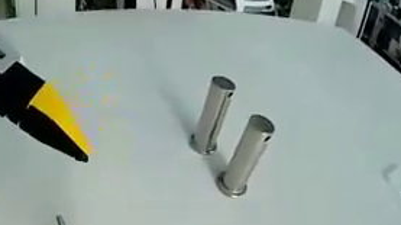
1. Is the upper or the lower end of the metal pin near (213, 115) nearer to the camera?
The upper end.
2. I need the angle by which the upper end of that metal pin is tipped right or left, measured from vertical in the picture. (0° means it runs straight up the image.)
19 degrees right.
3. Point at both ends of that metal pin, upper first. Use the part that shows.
(225, 78) and (199, 152)
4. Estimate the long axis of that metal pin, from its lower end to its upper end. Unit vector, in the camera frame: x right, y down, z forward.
x=0.27, y=-0.80, z=-0.54
